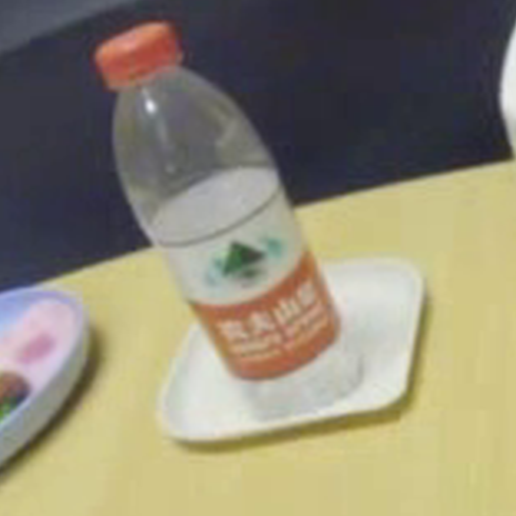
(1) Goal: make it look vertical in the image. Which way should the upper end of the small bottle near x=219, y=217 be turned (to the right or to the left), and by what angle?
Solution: Turn it right by 28°
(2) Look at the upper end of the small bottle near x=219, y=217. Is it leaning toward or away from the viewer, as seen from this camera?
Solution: Toward
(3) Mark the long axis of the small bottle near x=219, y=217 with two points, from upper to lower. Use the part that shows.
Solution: x=126, y=32 and x=322, y=407
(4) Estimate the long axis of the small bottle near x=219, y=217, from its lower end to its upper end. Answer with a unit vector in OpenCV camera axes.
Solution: [-0.40, -0.84, -0.37]
